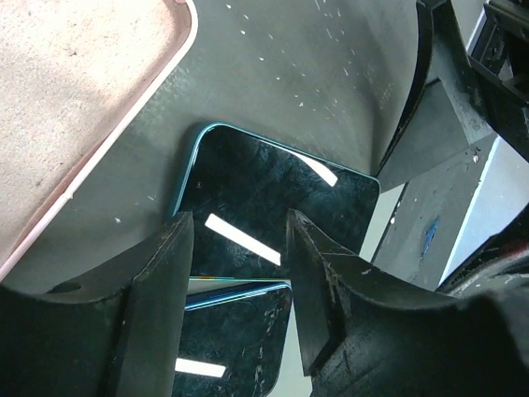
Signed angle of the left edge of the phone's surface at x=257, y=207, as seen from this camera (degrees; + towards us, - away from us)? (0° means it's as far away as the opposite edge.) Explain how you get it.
Normal (right, down, forward): (0.67, 0.23, -0.70)
Result: 43
